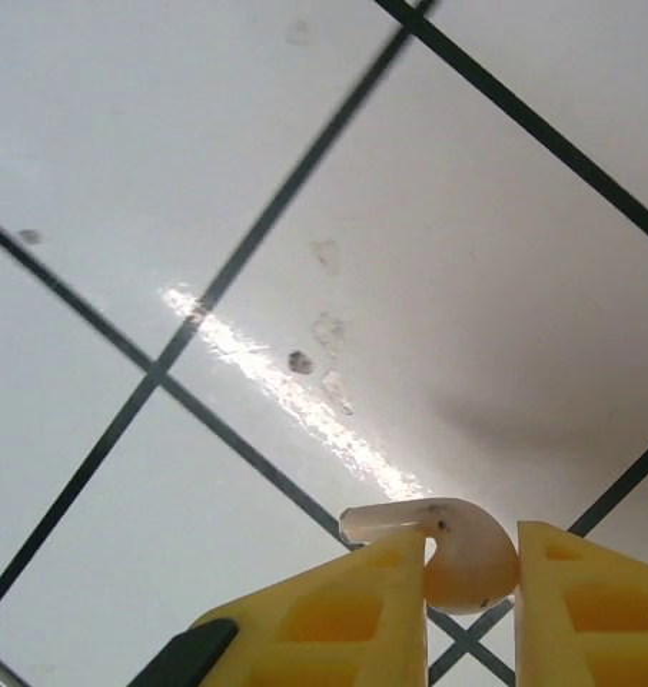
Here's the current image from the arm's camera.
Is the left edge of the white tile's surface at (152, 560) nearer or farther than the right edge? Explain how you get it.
Normal (right, down, forward): [-0.35, 0.14, -0.93]
Result: Farther
